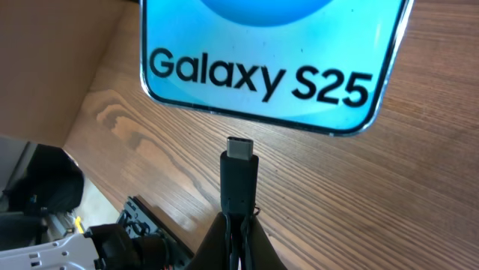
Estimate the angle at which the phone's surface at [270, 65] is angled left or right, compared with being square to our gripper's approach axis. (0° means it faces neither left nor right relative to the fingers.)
Left by 15 degrees.
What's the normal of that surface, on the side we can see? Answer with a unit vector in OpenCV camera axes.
(-0.26, 0.26, -0.93)
